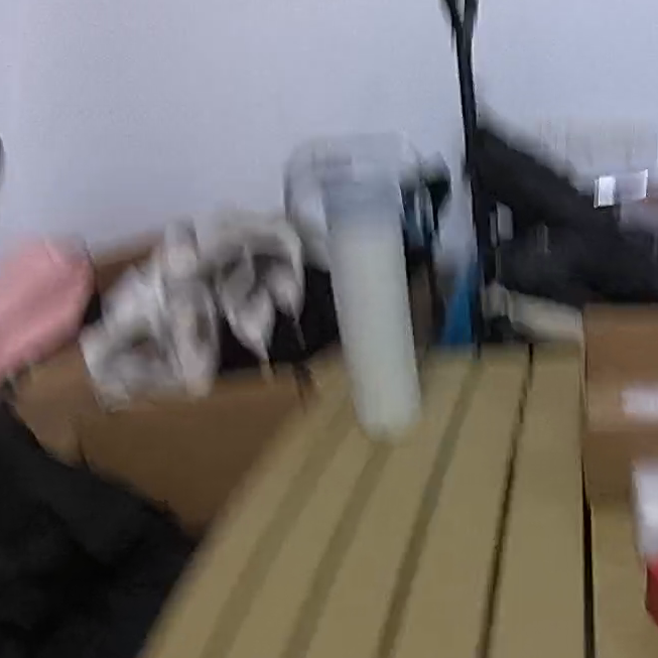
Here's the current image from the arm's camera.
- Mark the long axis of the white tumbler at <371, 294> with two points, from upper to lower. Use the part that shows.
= <356, 151> and <394, 438>
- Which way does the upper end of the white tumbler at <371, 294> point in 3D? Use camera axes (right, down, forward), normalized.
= (-0.20, -0.93, -0.30)
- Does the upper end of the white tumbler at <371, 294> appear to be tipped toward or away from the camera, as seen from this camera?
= Toward.
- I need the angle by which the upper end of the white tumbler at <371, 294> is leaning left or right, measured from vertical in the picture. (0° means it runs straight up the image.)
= Left by 7°.
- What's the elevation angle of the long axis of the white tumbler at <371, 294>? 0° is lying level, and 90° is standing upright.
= 90°.
